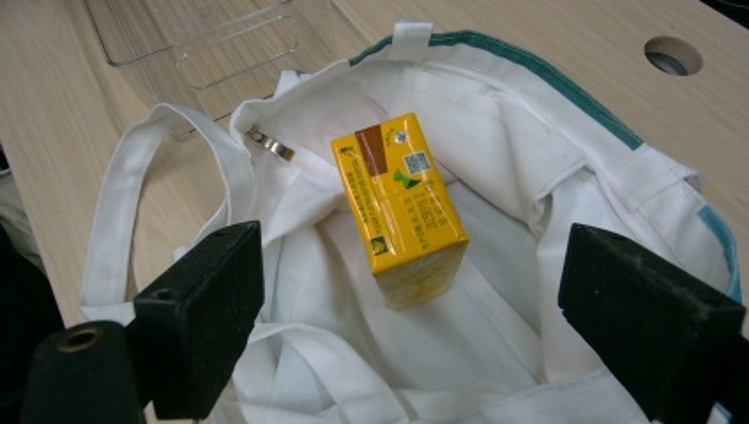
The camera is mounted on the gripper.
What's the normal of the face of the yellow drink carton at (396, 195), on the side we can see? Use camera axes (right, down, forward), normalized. x=-0.12, y=-0.35, z=-0.93
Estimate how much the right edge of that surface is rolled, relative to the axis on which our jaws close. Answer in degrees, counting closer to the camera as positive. 7
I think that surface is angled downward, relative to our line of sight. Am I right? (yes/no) no
